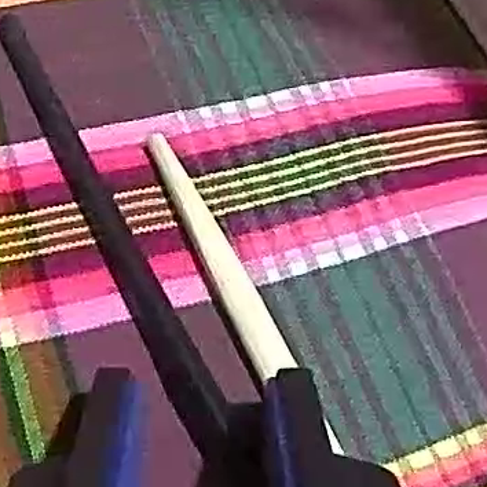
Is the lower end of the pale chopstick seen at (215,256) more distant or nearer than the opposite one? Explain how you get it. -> Ends: lower (278,376); upper (152,136)
Axis, upper to lower (right, down, forward): [0.43, 0.77, -0.47]
Result: nearer
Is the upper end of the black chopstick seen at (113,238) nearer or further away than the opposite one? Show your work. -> Ends: upper (4,16); lower (229,456)
Axis, lower to upper (right, down, forward): [-0.47, -0.79, 0.38]
Result: further away
